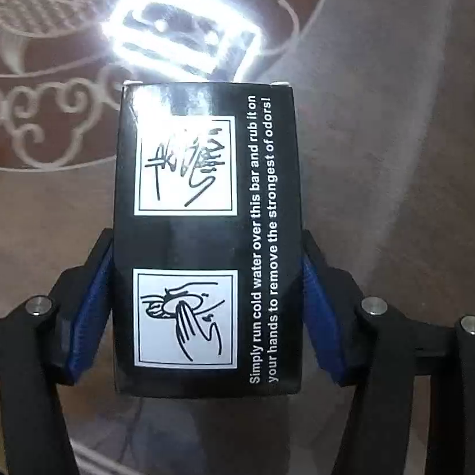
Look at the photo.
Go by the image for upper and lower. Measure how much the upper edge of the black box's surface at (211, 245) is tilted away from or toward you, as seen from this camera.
1° away from me
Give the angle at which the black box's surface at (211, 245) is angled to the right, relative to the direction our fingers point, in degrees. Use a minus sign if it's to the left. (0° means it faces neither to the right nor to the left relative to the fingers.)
-1
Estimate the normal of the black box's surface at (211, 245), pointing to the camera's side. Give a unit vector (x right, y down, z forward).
x=0.09, y=-0.05, z=-0.99
